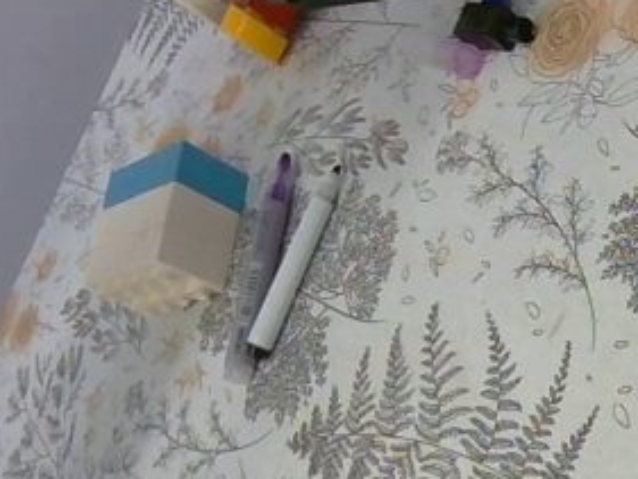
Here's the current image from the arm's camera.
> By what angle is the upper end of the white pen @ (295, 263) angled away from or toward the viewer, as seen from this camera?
6 degrees away
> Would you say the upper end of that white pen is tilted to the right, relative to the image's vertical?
yes
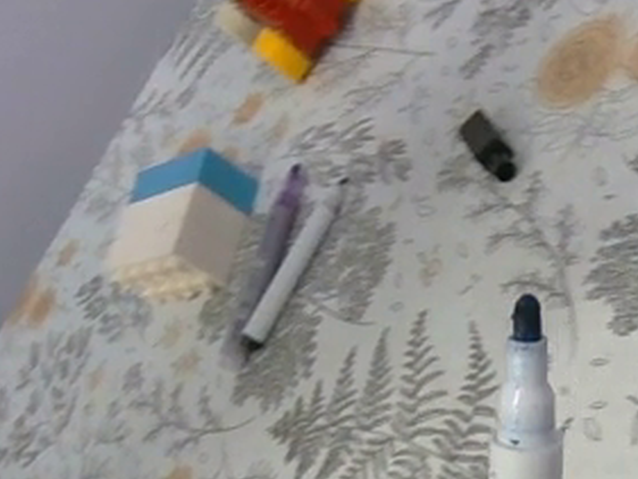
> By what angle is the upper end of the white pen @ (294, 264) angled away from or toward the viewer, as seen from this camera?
7 degrees away
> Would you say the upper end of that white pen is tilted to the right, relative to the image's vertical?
yes
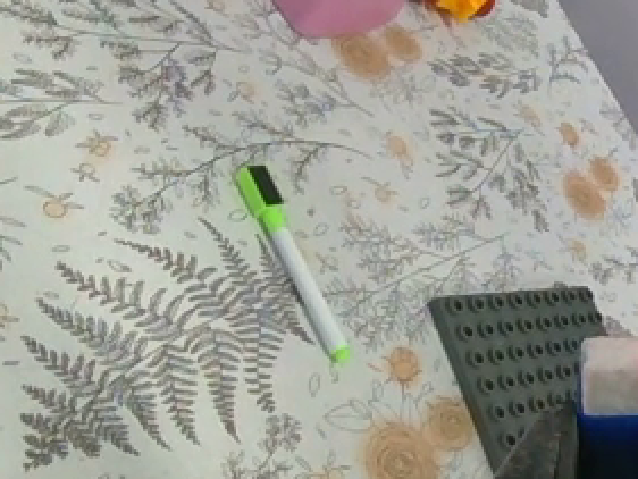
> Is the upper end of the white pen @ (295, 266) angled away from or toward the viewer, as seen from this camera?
away
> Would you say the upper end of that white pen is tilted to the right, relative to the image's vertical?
no
